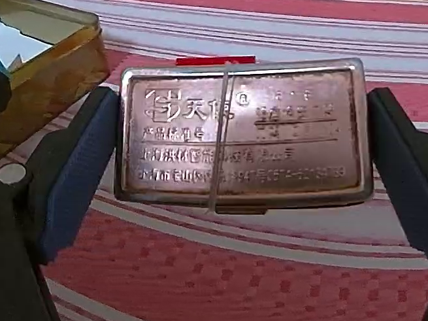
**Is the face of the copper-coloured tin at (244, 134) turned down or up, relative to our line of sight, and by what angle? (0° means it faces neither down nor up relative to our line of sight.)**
14° up

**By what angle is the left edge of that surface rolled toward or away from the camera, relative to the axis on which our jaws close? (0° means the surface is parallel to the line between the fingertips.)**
8° away

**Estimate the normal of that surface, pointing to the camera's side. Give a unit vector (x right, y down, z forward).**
[-0.20, -0.18, -0.96]

